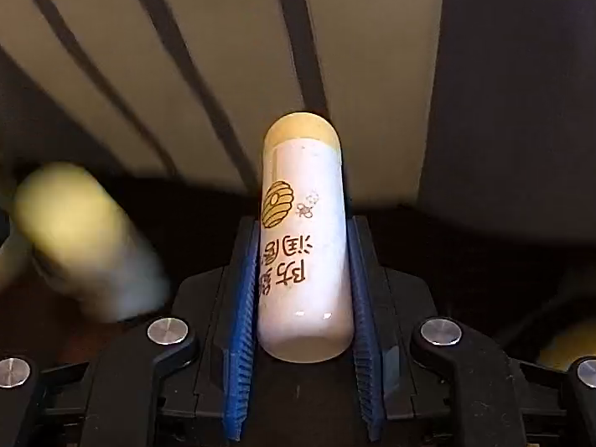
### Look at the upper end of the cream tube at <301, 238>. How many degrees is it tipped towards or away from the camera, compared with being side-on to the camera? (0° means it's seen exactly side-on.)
away by 40 deg

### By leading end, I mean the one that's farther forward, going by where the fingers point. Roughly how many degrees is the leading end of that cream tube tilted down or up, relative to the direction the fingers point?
up by 24 deg

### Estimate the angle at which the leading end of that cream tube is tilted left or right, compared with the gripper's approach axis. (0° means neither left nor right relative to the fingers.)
0 deg

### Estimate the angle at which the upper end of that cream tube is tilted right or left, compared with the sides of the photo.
0 deg

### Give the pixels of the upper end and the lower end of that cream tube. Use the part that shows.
<301, 112> and <301, 362>

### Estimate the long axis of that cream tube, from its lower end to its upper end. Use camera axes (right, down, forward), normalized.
[0.00, -0.78, 0.63]

